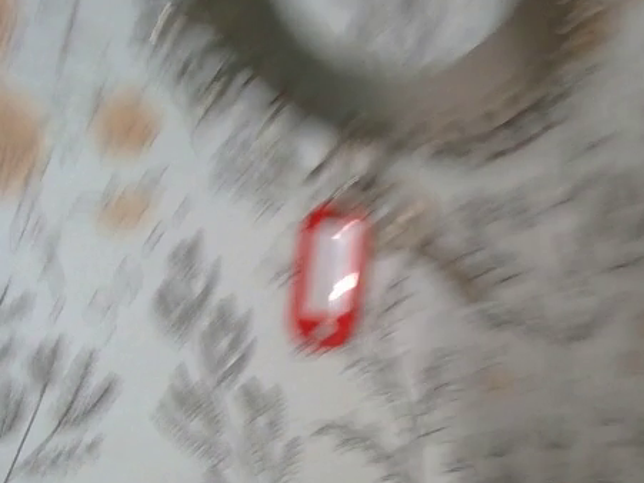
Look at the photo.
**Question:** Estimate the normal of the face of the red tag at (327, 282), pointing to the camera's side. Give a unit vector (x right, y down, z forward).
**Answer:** (-0.01, -0.11, -0.99)

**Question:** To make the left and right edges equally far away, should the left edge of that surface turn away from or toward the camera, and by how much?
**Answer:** 0 degrees

